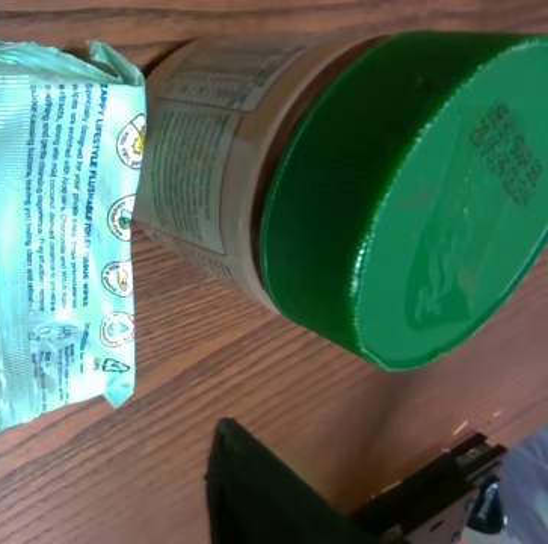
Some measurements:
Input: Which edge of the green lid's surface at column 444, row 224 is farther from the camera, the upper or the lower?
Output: the lower edge
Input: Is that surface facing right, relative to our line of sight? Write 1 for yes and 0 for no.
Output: 1
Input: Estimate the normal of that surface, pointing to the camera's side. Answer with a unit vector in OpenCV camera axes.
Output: (0.70, 0.38, -0.61)
